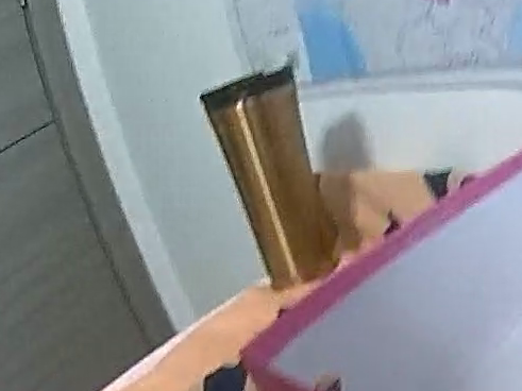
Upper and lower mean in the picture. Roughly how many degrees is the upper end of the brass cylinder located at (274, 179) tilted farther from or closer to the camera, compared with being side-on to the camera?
16° closer to the camera
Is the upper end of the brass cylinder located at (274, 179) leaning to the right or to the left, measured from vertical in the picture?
To the left
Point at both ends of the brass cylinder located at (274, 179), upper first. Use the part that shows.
(240, 76) and (312, 281)
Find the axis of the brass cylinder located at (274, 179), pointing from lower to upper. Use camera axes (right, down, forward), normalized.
[-0.36, -0.89, -0.28]
